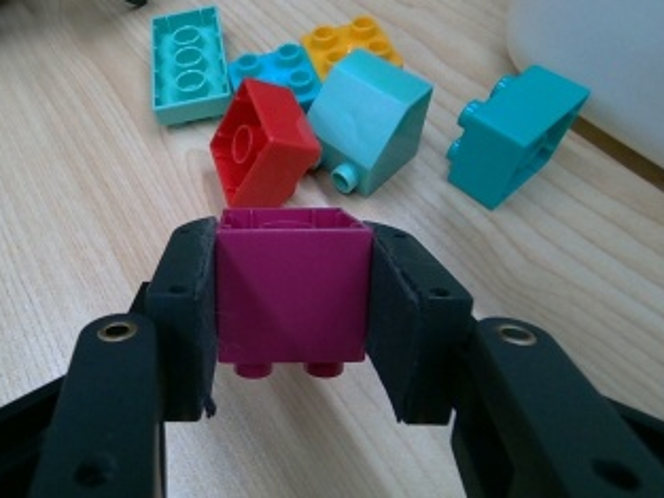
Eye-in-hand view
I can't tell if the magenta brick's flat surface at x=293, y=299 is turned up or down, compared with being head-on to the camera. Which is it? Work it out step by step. Normal (right, down, forward): [0.16, 0.21, -0.97]
Result: down
